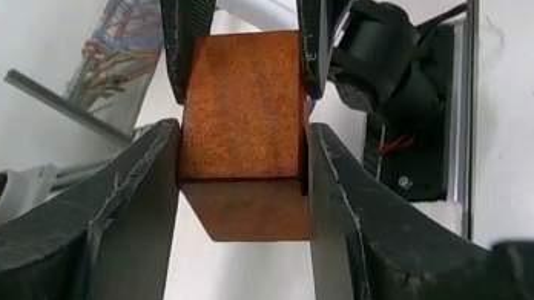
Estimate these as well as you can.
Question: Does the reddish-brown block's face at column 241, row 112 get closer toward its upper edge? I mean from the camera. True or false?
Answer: False

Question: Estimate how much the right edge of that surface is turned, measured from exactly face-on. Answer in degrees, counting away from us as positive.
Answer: -13

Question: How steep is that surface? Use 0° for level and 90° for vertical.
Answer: 34 degrees

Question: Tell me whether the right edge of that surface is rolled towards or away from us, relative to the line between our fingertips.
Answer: Towards

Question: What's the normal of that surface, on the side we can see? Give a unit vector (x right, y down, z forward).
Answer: [-0.16, -0.40, -0.90]

